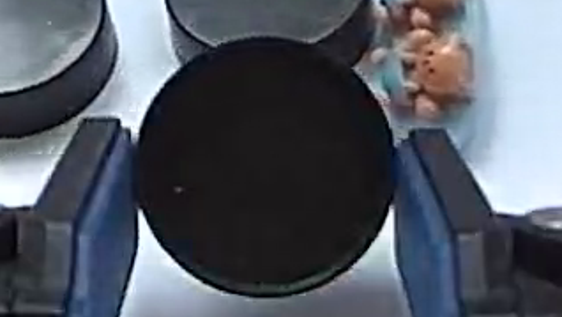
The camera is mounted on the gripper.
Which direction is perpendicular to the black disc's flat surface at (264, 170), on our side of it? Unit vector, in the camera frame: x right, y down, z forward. [-0.06, 0.04, -1.00]
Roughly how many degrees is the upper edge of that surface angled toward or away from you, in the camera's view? Toward me by 3 deg
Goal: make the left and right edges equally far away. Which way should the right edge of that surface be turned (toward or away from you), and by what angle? Turn it away from me by 4 deg
